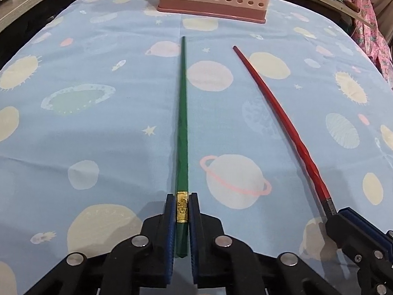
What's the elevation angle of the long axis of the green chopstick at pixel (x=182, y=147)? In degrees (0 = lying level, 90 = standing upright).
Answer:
2 degrees
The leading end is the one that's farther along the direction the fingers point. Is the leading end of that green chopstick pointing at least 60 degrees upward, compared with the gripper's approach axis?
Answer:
no
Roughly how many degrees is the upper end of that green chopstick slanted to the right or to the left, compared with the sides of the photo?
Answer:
right by 1 degree
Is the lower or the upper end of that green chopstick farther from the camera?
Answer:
upper
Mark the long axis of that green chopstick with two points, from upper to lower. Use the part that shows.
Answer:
(x=183, y=36) and (x=181, y=257)
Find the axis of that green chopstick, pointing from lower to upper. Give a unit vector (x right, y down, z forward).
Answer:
(-0.03, -0.82, 0.57)
